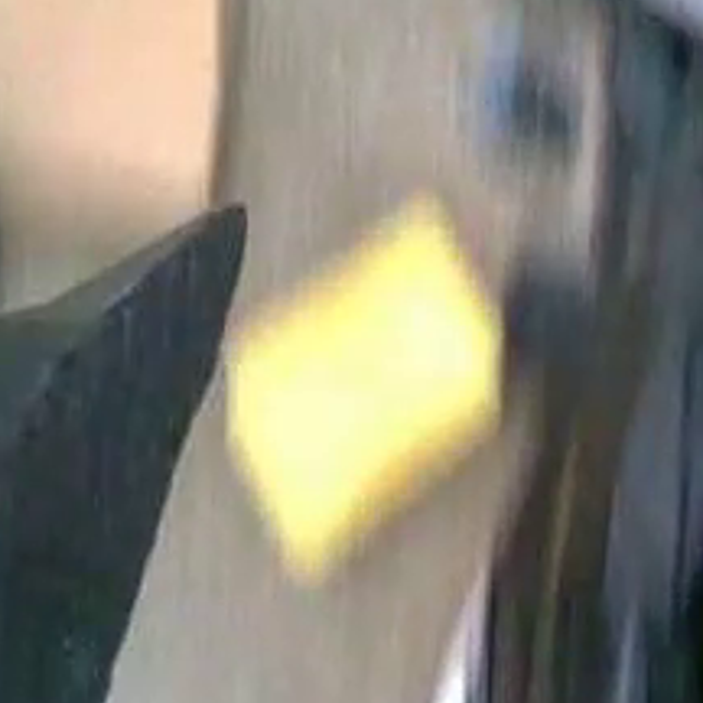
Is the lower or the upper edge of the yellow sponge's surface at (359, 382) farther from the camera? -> Upper.
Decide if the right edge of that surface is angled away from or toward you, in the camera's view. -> Away.
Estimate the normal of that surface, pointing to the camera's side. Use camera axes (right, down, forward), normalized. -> x=0.21, y=-0.27, z=-0.94
